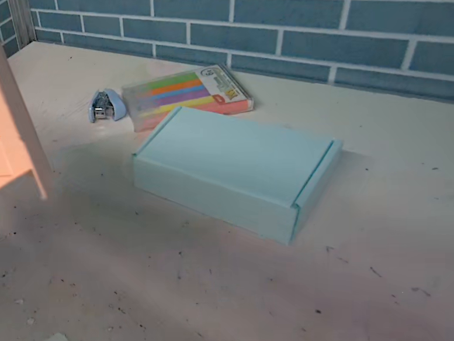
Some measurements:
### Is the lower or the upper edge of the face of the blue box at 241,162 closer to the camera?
The lower edge

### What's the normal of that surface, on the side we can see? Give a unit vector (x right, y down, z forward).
[0.05, -0.77, -0.64]

